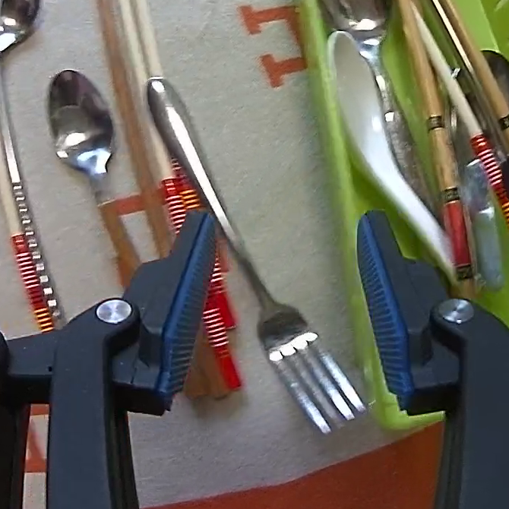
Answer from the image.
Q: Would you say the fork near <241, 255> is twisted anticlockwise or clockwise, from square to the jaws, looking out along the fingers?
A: anticlockwise
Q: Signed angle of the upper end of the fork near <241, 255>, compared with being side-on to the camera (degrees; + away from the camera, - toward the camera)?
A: -1
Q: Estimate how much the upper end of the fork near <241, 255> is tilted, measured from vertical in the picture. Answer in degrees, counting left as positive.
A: 29
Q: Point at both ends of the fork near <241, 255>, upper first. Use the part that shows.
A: <152, 77> and <342, 425>
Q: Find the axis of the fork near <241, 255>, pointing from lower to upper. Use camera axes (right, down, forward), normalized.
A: x=-0.47, y=-0.88, z=-0.02
